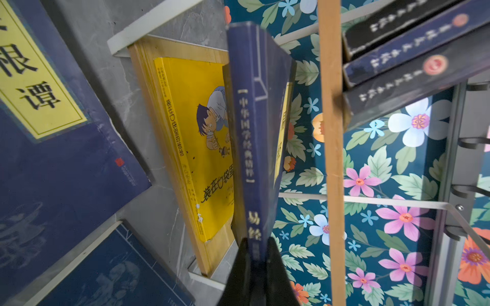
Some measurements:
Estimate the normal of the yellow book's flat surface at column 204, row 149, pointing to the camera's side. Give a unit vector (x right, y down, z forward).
[0.85, 0.01, -0.52]
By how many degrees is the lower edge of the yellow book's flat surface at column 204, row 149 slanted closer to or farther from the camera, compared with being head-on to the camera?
0°
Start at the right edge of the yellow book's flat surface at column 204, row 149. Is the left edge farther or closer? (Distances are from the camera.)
Closer
